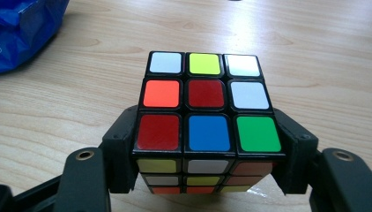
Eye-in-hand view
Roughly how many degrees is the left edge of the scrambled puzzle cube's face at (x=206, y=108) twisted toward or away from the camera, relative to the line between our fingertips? 0 deg
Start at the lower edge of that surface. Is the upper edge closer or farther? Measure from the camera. Farther
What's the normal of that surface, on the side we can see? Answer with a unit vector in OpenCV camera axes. (0.02, -0.56, -0.83)
